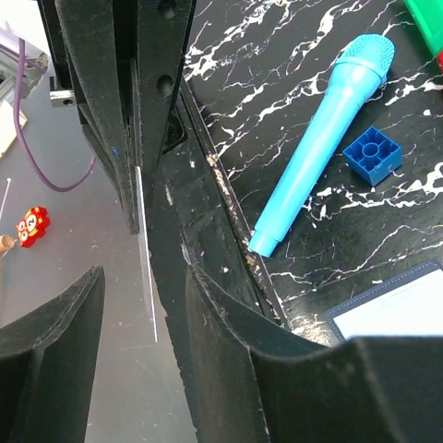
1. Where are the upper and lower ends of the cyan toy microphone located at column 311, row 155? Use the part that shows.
column 379, row 35 and column 256, row 252
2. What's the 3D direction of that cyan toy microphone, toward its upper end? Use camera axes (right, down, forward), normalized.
[0.47, -0.88, -0.08]
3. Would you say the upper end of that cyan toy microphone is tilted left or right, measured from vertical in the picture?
Right
